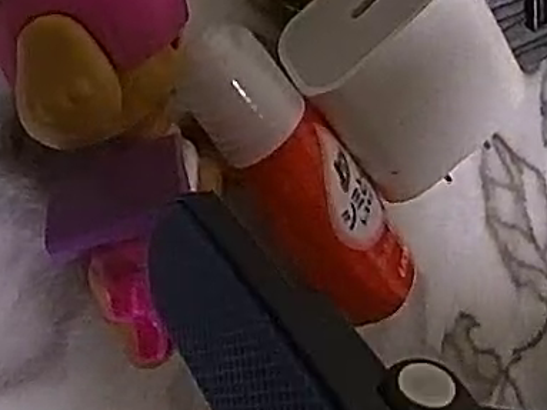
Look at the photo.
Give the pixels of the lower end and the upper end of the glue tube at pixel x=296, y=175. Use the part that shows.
x=393, y=312 and x=192, y=40
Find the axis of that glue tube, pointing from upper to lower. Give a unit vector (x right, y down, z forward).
x=0.57, y=0.71, z=0.42
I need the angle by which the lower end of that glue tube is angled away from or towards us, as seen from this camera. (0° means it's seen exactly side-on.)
away by 25°
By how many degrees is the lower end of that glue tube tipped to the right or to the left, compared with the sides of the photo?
right by 37°
